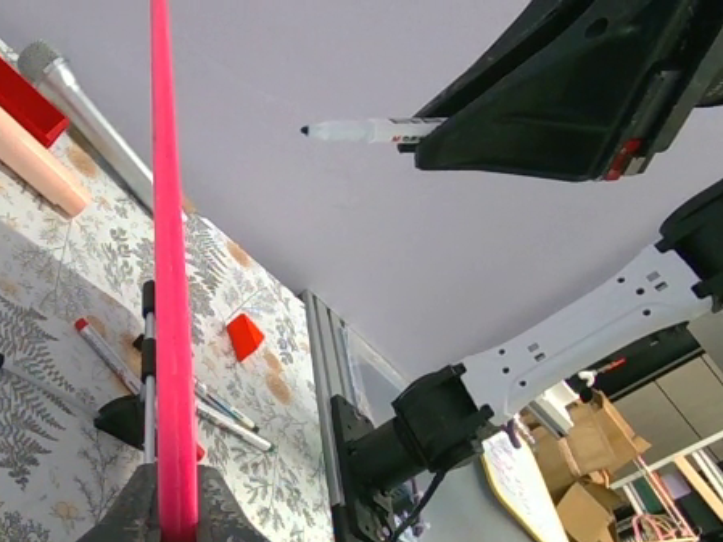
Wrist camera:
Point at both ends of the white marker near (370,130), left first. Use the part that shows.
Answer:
(301,131) and (442,130)
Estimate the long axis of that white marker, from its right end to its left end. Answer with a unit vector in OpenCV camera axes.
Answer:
x=-0.93, y=0.02, z=-0.37
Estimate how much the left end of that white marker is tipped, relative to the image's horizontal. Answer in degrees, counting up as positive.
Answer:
-1
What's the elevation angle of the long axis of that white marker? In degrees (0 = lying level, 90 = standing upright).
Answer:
39°
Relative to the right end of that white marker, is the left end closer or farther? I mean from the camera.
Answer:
closer
